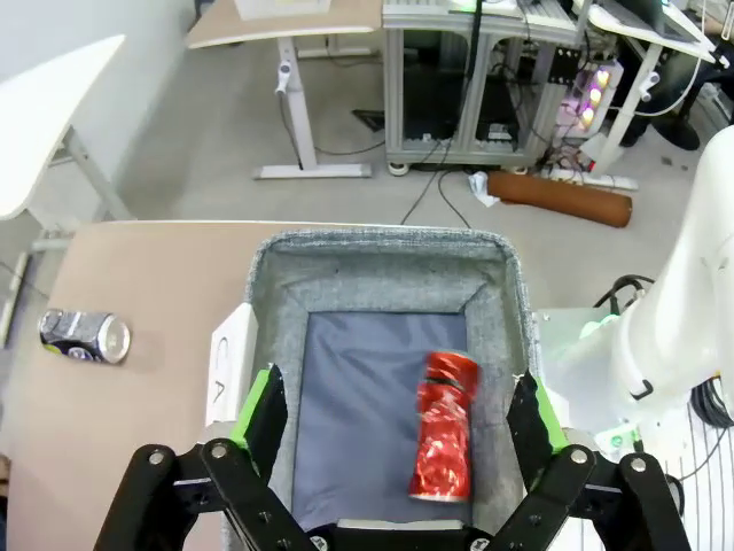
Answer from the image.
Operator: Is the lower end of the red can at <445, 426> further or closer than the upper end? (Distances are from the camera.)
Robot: closer
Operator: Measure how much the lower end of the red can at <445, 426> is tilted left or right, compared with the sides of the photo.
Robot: 5 degrees left
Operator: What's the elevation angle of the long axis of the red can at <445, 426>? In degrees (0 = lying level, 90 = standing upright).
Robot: 5 degrees
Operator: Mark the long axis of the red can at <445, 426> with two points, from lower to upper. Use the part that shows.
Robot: <437, 500> and <450, 352>
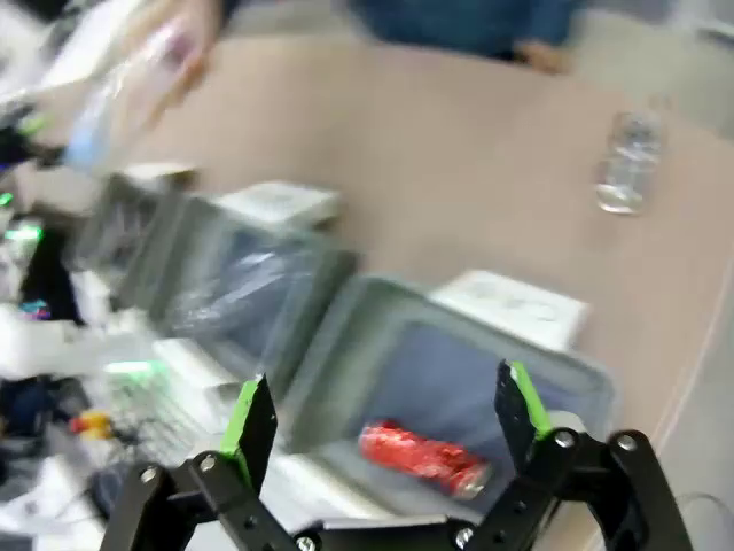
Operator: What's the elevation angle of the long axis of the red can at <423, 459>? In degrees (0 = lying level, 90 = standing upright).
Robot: 5 degrees
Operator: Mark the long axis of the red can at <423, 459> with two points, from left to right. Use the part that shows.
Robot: <360, 434> and <487, 481>
